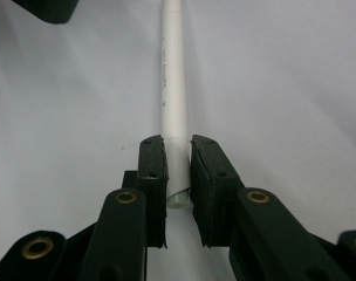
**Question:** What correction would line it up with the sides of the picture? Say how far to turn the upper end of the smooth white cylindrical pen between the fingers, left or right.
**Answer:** turn it 3° right

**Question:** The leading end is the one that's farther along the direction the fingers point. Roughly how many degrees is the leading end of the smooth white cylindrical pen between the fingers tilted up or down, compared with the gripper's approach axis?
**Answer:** 43° up

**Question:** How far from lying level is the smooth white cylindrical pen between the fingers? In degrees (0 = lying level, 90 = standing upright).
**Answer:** 3°

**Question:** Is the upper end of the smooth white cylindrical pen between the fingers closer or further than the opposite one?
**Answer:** further

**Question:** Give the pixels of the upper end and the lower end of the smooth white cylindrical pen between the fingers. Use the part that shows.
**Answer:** (169, 0) and (179, 207)

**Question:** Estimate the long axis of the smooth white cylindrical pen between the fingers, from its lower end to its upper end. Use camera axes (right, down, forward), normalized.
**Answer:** [-0.05, -0.88, 0.48]

